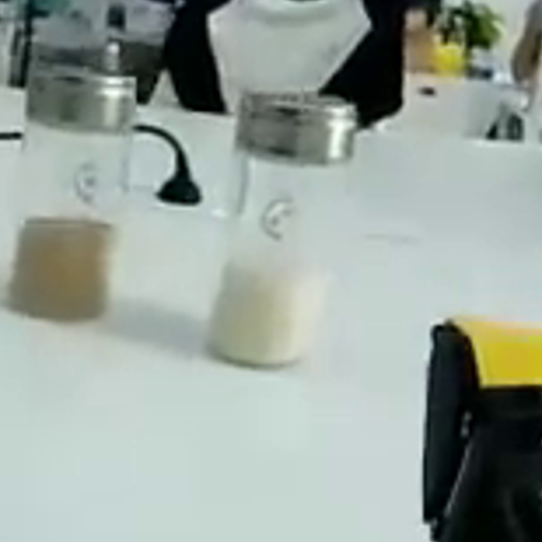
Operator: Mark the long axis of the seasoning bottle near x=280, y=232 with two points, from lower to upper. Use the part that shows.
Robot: x=255, y=366 and x=297, y=95
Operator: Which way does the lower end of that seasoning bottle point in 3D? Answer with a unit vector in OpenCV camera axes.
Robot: [-0.13, 0.93, 0.33]
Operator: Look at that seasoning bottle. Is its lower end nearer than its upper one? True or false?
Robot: False.
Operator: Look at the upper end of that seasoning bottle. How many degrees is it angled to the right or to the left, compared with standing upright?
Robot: 0 degrees.
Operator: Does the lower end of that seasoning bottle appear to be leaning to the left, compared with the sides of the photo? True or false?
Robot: True.
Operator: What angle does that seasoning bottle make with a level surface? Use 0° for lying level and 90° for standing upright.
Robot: 89 degrees.
